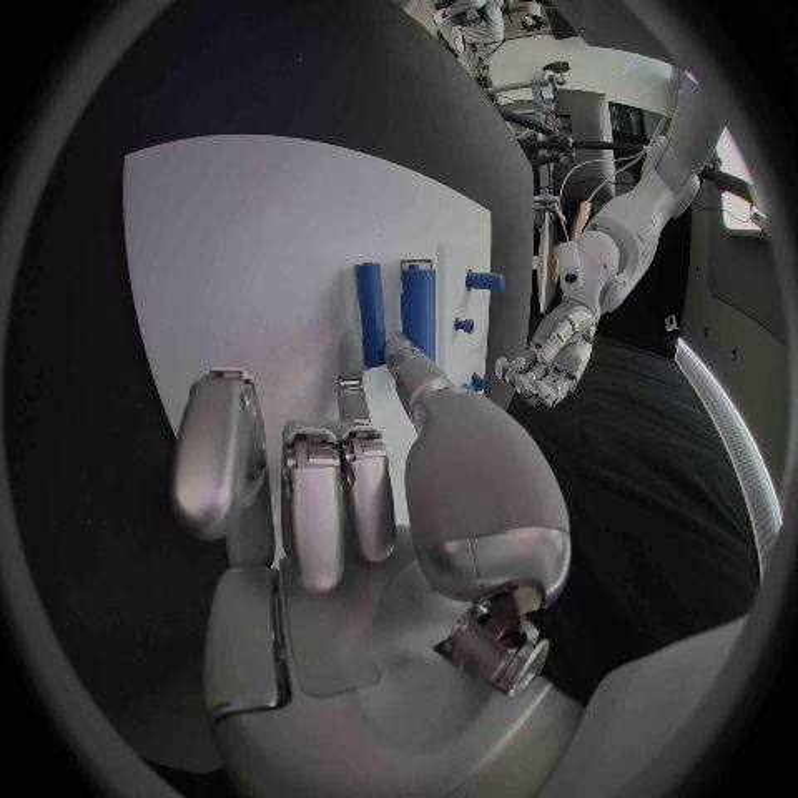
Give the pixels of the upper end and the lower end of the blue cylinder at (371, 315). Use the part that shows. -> (368, 263) and (375, 367)
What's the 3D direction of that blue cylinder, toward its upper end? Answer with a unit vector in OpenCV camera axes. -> x=-0.04, y=-0.89, z=-0.45
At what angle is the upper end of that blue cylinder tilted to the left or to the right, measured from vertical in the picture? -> Left by 3 degrees.
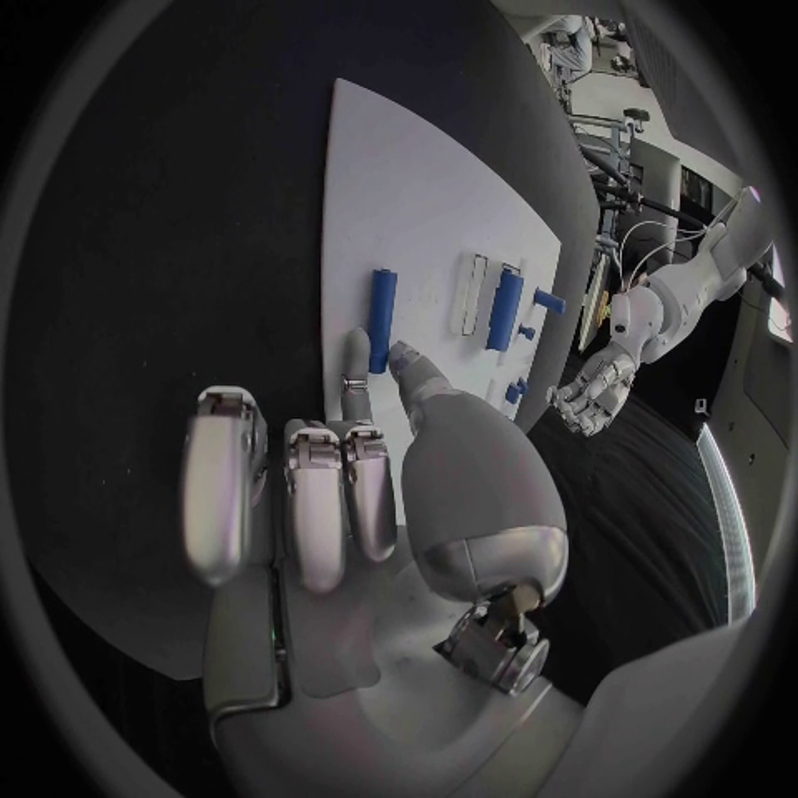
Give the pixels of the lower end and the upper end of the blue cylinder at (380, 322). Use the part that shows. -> (377, 373) and (385, 269)
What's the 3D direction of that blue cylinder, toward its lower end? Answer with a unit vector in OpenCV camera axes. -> x=-0.13, y=0.86, z=0.49
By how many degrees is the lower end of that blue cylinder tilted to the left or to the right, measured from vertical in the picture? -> Left by 5 degrees.
